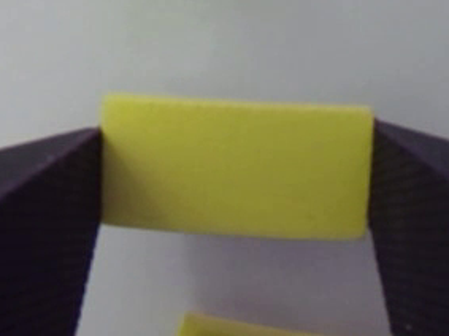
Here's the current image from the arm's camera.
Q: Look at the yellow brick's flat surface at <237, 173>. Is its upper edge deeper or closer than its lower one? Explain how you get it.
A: Normal (right, down, forward): [-0.07, 0.19, -0.98]
Result: closer
